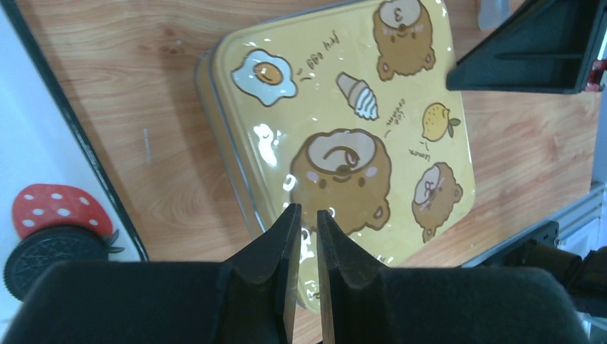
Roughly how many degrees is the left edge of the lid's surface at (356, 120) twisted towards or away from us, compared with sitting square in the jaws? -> 29 degrees towards us.
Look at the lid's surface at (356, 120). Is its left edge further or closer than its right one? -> Closer.
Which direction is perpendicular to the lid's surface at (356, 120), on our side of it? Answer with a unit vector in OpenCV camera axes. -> x=0.46, y=0.11, z=-0.88
